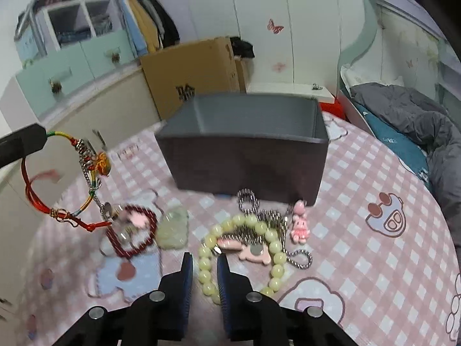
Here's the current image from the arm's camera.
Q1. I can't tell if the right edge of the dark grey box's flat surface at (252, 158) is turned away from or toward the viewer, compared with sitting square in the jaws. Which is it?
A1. toward the viewer

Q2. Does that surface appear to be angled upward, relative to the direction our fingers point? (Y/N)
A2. N

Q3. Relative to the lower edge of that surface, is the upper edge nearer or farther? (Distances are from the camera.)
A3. nearer

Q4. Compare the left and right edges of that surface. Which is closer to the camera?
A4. the right edge

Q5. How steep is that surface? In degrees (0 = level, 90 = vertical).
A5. 90 deg

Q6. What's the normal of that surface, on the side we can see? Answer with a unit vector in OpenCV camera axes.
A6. x=-0.26, y=0.65, z=-0.71

